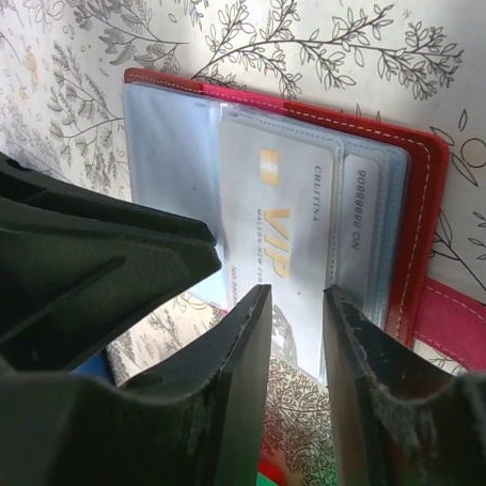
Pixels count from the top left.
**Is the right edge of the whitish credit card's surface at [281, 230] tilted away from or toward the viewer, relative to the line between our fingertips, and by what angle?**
Toward the viewer by 40 degrees

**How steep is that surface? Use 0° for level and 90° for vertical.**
4 degrees

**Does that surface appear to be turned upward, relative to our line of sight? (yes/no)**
No

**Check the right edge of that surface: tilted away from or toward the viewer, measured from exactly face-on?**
Toward the viewer

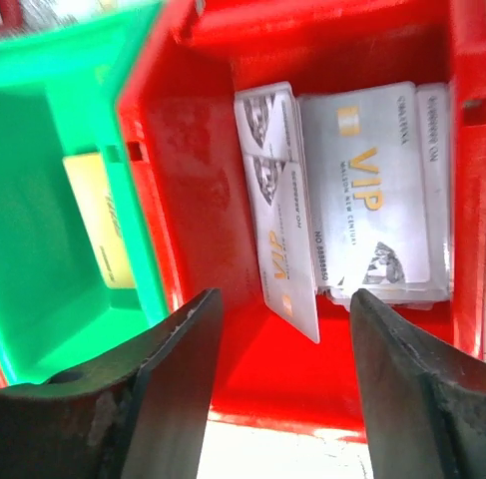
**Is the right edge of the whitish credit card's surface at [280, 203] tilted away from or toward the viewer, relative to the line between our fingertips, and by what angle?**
Toward the viewer by 56 degrees

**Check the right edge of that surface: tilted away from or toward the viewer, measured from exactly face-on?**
Toward the viewer

